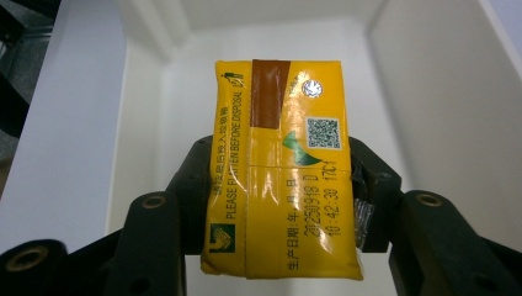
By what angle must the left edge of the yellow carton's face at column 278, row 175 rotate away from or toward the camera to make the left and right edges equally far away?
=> turn it 4° away from the camera
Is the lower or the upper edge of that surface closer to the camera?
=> the lower edge
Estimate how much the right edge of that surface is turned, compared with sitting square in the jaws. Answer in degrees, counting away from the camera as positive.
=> -1
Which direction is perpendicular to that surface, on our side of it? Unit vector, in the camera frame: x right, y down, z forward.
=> (0.00, -0.31, -0.95)
